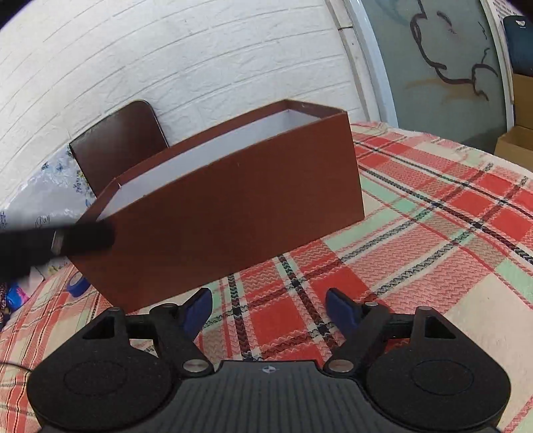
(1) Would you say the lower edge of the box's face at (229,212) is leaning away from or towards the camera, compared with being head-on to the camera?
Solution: Away.
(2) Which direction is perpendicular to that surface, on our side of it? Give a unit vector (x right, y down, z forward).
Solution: x=0.20, y=0.49, z=-0.85
